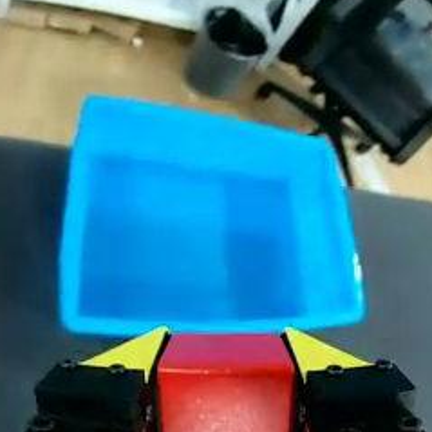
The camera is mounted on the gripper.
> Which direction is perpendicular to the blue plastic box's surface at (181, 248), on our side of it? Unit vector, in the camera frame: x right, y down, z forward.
[0.40, -0.34, -0.85]
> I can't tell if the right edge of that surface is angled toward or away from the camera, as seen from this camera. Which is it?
Away.
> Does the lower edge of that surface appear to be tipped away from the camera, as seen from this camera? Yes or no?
No.
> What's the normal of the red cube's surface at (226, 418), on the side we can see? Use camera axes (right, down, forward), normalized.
[0.02, 0.03, -1.00]
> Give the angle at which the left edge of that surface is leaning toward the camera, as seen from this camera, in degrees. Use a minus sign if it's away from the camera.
3
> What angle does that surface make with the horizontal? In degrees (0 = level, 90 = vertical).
33 degrees.
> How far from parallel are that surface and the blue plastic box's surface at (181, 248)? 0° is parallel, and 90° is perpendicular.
32 degrees.
